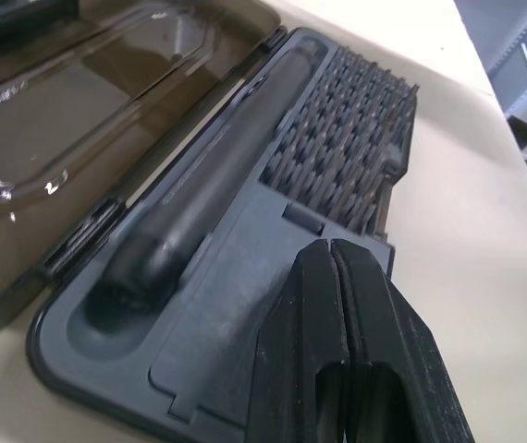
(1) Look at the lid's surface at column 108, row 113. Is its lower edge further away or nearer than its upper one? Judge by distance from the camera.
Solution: Nearer
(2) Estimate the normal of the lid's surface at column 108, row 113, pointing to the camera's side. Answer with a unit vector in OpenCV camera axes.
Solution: [0.31, -0.56, -0.77]
